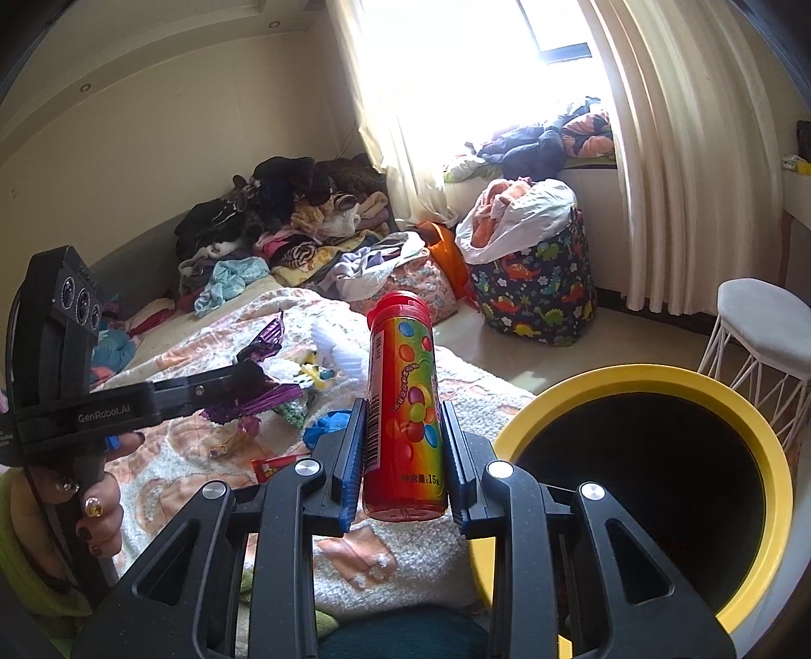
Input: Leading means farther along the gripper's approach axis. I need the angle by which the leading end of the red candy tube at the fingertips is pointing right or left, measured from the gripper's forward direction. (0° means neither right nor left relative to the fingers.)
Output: Left by 1 degree
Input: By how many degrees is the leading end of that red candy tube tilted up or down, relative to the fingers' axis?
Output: Up by 35 degrees
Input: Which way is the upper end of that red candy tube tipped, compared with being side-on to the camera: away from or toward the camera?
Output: Away from the camera
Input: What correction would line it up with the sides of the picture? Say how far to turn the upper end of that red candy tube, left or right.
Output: 0 degrees
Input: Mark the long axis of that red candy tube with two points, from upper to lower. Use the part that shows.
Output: column 401, row 291 and column 403, row 522
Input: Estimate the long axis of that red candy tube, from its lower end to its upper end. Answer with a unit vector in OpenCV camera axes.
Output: (-0.01, -0.75, 0.66)
